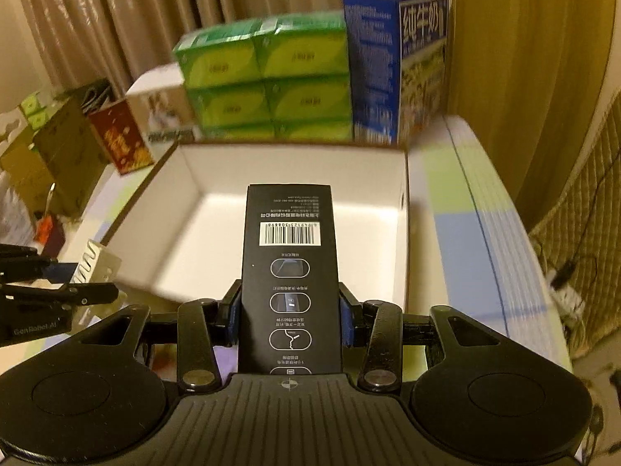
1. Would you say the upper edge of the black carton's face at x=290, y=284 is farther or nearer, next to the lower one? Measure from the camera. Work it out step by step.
Normal (right, down, forward): (0.03, -0.50, -0.87)
Result: farther
